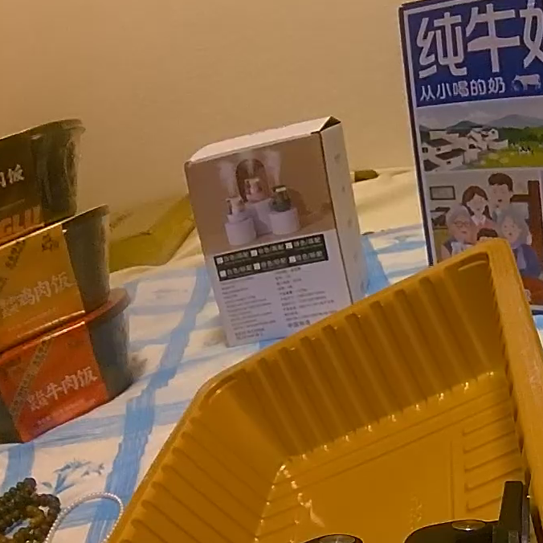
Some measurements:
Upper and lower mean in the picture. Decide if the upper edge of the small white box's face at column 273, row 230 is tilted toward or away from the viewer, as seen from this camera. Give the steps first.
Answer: Normal (right, down, forward): (-0.25, 0.28, -0.92)
Result: Toward.
